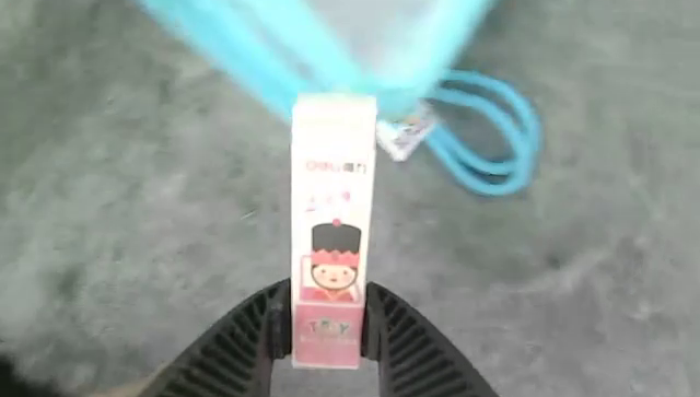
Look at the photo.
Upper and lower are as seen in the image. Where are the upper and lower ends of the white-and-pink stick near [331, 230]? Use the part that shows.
[334, 95] and [327, 367]

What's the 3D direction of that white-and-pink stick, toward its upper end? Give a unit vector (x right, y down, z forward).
(0.04, -0.93, -0.37)

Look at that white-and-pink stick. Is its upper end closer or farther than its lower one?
Closer.

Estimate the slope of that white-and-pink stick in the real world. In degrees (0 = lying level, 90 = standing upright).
13 degrees.

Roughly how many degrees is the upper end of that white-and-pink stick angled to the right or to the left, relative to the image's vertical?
Right by 1 degree.

